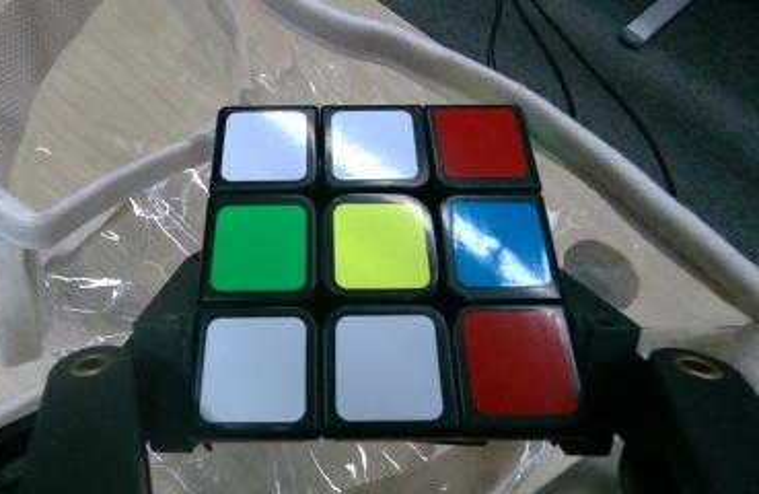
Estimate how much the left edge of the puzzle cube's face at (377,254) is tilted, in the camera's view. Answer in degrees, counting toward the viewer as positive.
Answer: 6
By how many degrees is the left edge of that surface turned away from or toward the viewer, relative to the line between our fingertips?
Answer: away by 1 degree
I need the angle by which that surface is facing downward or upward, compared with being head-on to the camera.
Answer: up by 24 degrees
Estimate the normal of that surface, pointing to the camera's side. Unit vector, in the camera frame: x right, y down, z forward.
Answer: [0.10, -0.42, -0.90]
